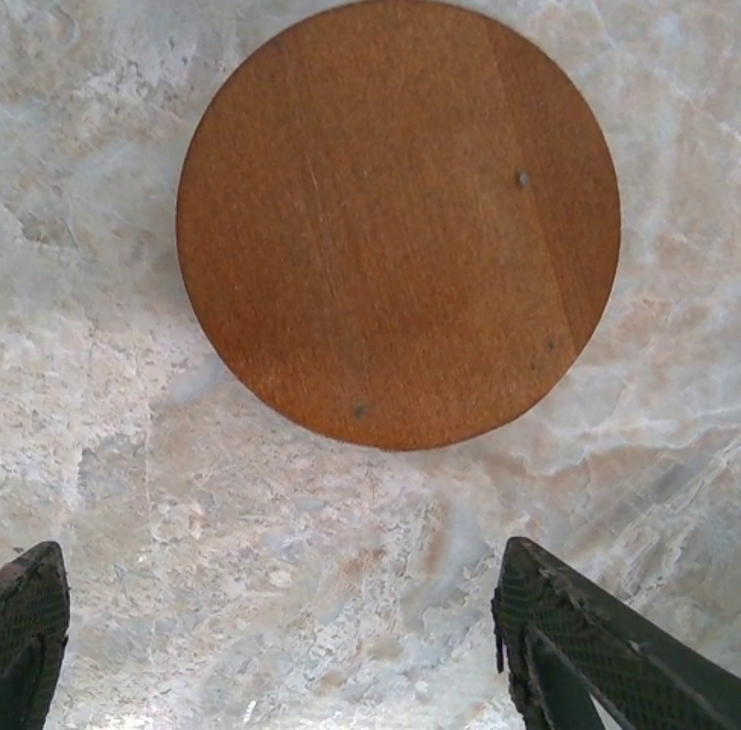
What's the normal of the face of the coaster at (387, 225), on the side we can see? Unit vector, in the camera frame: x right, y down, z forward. [0.17, 0.03, -0.98]
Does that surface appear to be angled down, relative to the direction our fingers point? No.
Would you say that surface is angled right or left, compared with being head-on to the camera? Right.
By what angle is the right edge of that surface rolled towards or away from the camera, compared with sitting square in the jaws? 1° away from the camera.
